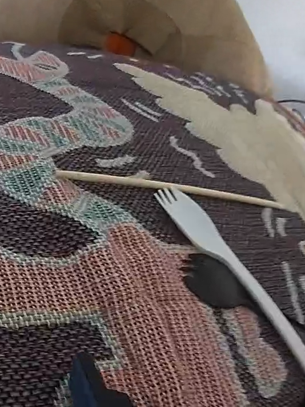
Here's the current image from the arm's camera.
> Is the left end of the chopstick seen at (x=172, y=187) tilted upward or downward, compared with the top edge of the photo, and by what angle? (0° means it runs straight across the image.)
8° up
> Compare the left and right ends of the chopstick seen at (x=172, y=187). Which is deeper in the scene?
Right
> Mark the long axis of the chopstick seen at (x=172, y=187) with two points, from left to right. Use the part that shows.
(x=55, y=174) and (x=286, y=208)
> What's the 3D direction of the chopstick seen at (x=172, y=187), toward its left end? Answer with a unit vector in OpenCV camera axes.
[-0.88, -0.08, -0.47]
